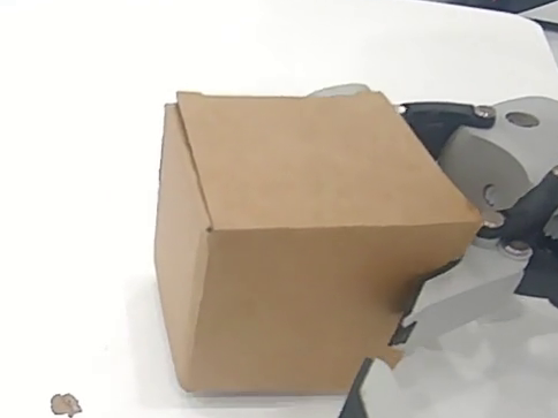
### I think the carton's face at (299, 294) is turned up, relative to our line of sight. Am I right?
no

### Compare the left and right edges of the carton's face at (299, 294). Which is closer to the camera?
the left edge

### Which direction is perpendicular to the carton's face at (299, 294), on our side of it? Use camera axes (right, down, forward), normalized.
(0.24, 0.59, -0.77)

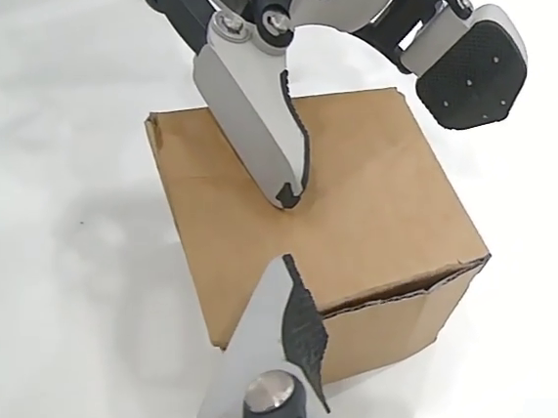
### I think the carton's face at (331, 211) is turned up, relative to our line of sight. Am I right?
yes

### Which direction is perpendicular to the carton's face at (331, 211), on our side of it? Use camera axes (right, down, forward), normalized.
(-0.03, -0.49, -0.87)

